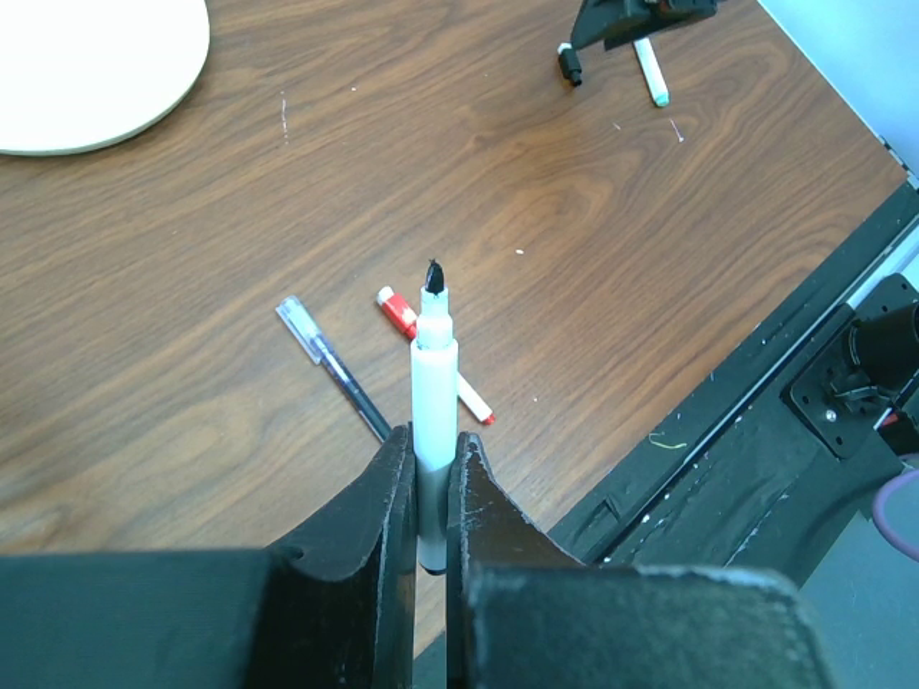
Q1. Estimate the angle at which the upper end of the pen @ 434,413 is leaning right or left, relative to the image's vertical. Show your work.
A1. Ends: upper 438,262; lower 430,573
Result: 1 degree right

